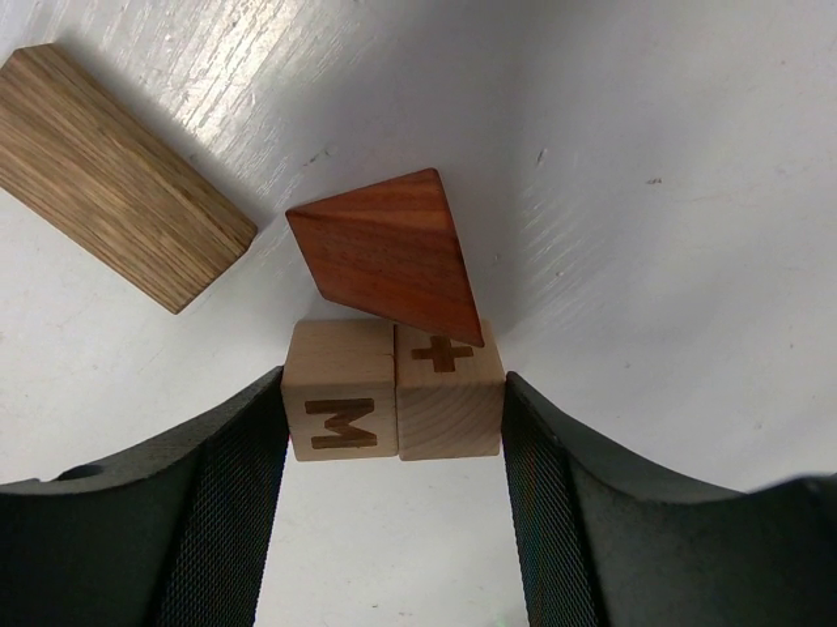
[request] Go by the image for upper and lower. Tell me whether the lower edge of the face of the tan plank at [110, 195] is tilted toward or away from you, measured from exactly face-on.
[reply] away
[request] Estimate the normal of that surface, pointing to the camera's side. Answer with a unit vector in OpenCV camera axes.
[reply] (0.07, 0.53, -0.84)
